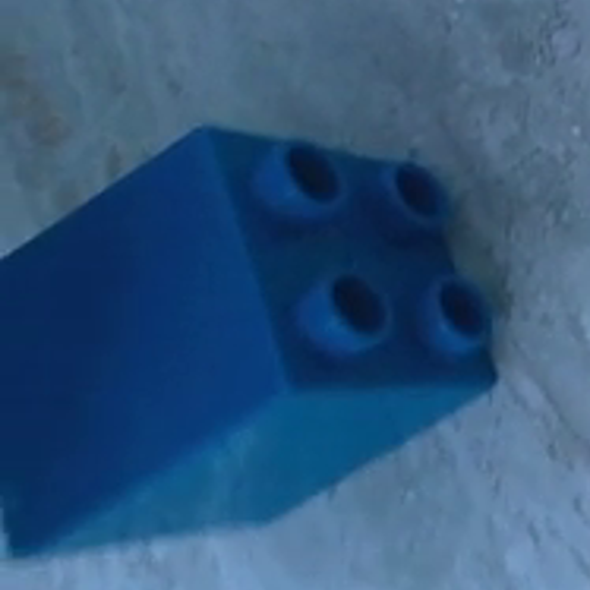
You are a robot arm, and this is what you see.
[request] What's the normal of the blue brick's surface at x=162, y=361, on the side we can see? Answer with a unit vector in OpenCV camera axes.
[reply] x=-0.71, y=-0.05, z=-0.70
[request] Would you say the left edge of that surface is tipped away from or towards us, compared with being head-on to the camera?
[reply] away
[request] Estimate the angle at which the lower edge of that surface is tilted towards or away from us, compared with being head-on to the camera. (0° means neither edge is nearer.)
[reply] towards by 2 deg
